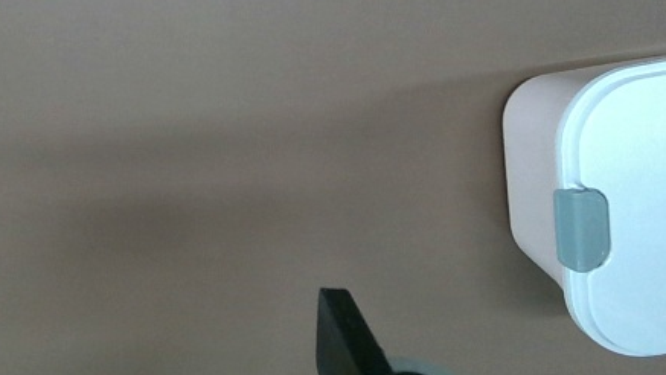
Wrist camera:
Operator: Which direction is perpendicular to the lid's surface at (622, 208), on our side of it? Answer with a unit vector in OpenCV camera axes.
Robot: (0.26, 0.31, -0.92)
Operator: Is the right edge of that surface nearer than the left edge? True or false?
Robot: False.
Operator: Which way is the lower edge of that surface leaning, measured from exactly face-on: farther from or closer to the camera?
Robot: Farther from the camera.
